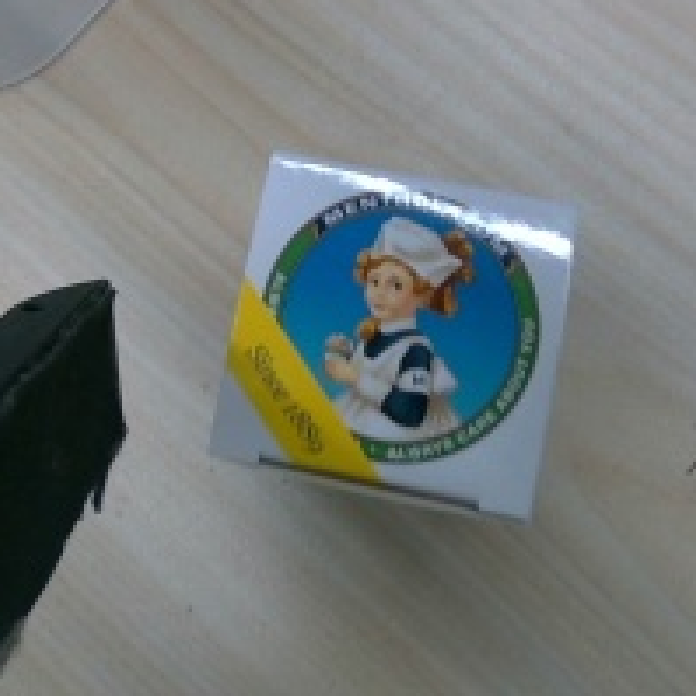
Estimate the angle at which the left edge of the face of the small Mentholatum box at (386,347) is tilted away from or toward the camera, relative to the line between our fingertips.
4 deg away
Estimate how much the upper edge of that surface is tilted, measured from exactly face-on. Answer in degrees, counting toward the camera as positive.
-1
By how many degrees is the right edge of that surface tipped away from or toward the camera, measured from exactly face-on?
1 deg toward
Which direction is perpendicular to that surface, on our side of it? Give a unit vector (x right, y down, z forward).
x=-0.07, y=-0.02, z=-1.00
